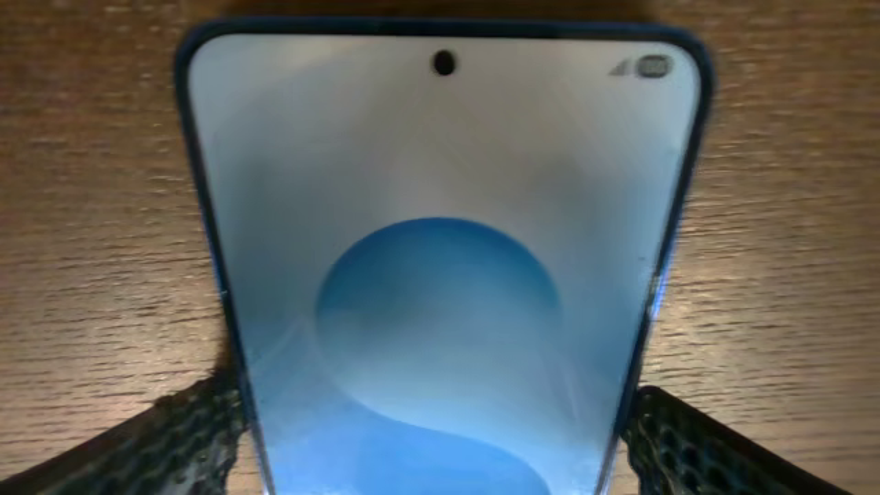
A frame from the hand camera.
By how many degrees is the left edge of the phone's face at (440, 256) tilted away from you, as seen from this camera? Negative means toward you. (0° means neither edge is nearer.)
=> 0
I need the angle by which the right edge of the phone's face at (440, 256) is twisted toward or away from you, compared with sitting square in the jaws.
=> away by 1 degree
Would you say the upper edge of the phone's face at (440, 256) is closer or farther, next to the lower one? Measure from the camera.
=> closer
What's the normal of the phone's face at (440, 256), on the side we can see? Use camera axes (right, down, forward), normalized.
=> (0.00, 0.42, -0.91)
